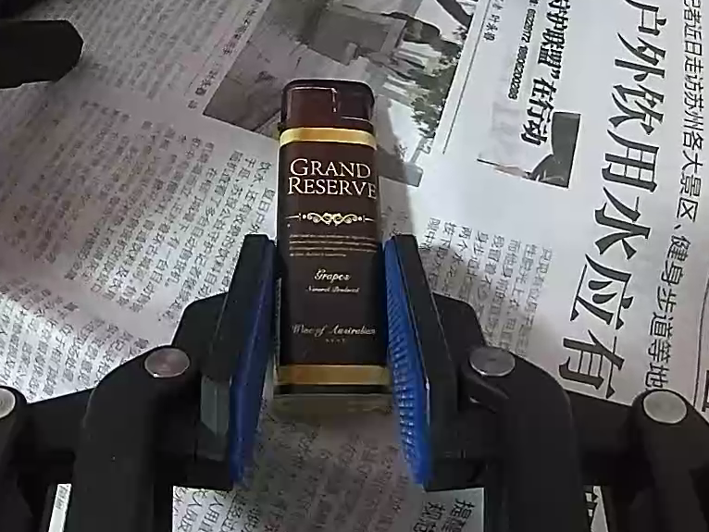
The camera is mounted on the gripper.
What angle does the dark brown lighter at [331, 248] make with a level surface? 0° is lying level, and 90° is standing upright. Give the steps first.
Ends: upper [329, 80]; lower [333, 415]
Axis, lower to upper (right, down, forward): (-0.03, -0.95, 0.31)
Up: (0.02, -0.30, -0.95)
Result: 0 degrees
